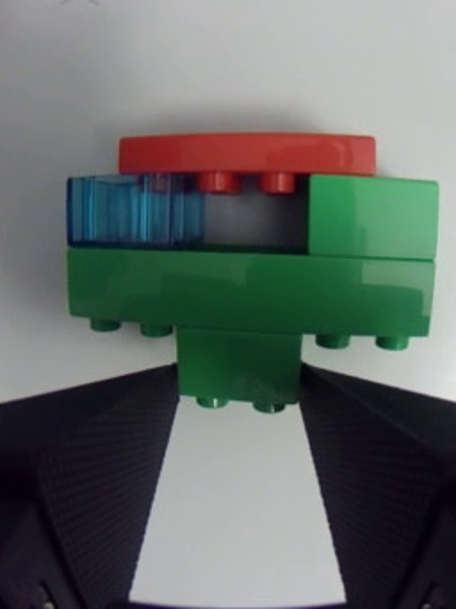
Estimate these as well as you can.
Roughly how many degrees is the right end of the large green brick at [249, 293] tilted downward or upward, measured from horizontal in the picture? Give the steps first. Ends: right [433, 297]; left [66, 284]
Result: 2° down
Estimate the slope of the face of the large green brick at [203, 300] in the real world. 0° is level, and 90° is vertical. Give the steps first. Normal (right, down, forward): [-0.16, 0.25, -0.95]
Up: [-0.18, 0.21, -0.96]
Result: 2°
